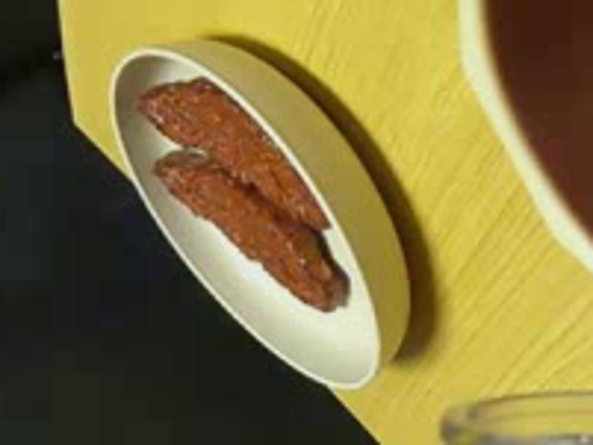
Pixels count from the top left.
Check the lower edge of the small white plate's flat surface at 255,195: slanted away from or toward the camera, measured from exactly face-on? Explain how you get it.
Normal (right, down, forward): (-0.76, 0.49, -0.42)
Result: away from the camera
